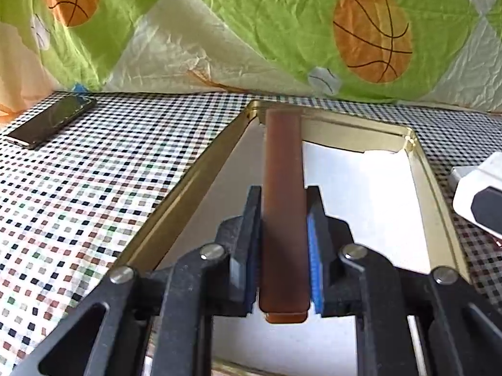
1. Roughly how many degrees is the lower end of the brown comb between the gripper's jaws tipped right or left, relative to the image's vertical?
1 degree right
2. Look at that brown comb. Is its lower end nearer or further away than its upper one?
nearer
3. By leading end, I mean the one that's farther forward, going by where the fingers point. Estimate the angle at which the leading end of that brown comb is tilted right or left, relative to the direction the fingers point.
1 degree left
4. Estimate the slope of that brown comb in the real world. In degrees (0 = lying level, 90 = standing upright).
22 degrees
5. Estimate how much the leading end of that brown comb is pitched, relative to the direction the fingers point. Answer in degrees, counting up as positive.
31
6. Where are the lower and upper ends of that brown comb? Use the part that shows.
(286, 324) and (281, 105)
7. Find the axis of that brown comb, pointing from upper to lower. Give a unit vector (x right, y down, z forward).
[-0.05, 0.86, -0.50]
